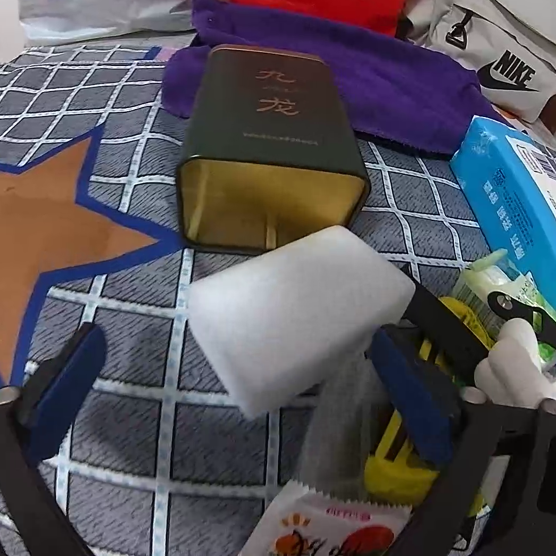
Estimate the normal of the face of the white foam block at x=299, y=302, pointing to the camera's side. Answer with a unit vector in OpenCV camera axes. [0.11, -0.60, -0.79]
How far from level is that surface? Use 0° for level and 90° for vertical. 10 degrees
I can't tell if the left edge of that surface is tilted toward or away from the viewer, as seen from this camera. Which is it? Toward
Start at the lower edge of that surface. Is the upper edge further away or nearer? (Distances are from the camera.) Further away
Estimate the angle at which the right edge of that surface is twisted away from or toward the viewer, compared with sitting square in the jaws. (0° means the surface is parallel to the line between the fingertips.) 0 degrees
